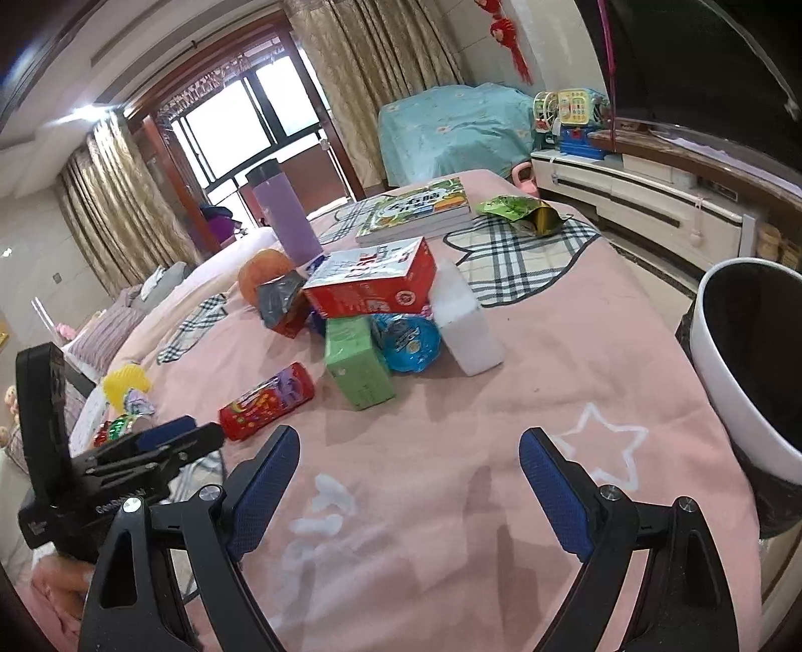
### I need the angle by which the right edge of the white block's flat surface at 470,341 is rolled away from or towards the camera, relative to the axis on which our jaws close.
6° away

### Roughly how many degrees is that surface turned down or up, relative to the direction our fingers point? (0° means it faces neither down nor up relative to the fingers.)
19° down

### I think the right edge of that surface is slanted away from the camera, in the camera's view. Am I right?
yes

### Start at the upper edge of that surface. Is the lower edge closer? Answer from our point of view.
no

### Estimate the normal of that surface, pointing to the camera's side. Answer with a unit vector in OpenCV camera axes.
x=0.09, y=0.50, z=-0.86

